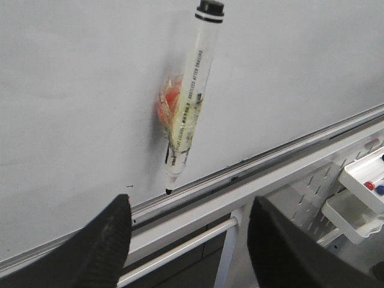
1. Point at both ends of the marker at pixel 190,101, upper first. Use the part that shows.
215,0 and 166,193
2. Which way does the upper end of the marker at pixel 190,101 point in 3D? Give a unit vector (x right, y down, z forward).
x=0.23, y=-0.82, z=-0.53
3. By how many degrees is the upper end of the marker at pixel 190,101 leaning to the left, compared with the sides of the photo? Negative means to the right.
-14
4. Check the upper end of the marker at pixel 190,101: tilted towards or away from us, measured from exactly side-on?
towards
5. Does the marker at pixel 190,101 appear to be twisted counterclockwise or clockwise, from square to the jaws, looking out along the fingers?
CW
